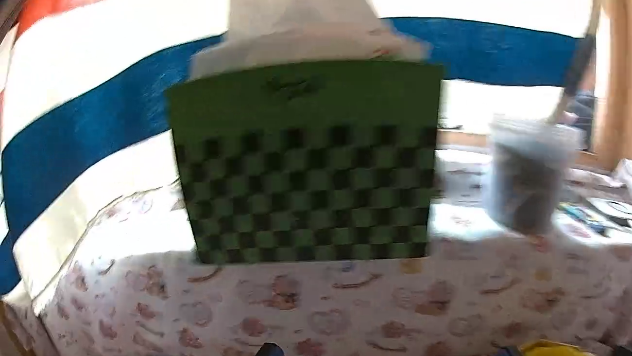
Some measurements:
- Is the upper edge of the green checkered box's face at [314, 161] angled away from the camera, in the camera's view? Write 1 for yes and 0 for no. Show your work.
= Normal (right, down, forward): (-0.10, 0.31, -0.95)
Result: 0
